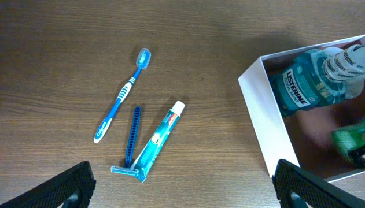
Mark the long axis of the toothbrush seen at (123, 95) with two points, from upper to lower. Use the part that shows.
(150, 50) and (94, 142)
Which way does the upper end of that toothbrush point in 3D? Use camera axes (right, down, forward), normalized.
x=0.45, y=-0.86, z=0.23
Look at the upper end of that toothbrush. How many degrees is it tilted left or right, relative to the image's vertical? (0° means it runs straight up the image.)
right by 31°
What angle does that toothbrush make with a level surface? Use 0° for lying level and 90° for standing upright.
1°
